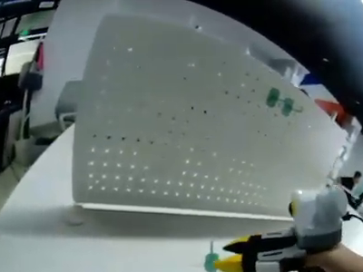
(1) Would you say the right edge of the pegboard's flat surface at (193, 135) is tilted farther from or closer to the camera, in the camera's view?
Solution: farther from the camera
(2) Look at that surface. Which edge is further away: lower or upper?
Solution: the lower edge
